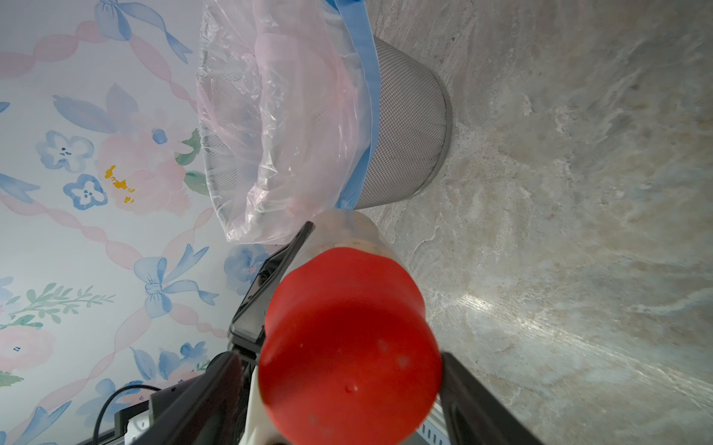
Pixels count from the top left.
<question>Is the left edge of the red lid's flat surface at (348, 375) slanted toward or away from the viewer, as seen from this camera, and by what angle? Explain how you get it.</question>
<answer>Normal (right, down, forward): (0.10, 0.18, -0.98)
Result: toward by 5°</answer>
